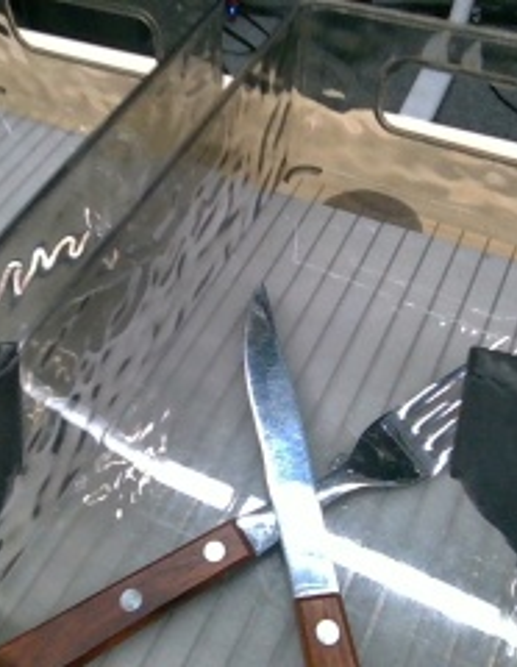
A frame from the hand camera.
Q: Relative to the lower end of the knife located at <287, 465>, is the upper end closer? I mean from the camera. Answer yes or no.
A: no
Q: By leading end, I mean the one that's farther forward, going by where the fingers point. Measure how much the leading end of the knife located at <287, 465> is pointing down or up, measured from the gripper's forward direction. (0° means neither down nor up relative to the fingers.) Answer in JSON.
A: {"direction": "up", "degrees": 34}
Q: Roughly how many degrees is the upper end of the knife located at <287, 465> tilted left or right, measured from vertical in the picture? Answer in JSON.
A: {"direction": "left", "degrees": 12}
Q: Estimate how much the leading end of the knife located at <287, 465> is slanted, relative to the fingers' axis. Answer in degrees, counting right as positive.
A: -6
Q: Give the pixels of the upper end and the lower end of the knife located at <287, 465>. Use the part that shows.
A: <250, 290> and <330, 666>
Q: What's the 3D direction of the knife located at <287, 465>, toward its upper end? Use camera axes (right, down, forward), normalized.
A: x=-0.16, y=-0.78, z=0.60
